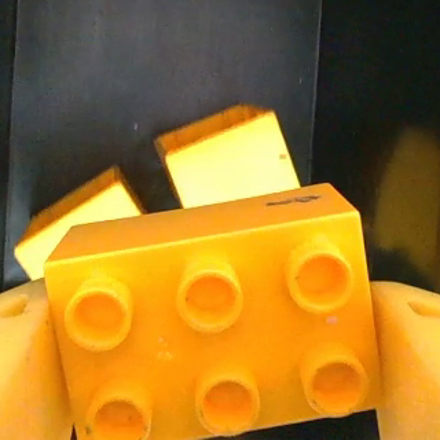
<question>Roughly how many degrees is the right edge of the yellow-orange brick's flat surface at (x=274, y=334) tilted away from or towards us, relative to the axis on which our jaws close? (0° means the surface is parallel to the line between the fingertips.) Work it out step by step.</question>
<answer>Normal (right, down, forward): [0.07, 0.31, -0.95]
Line between the fingertips: [1.00, -0.01, -0.01]
Result: Away by 4 degrees</answer>
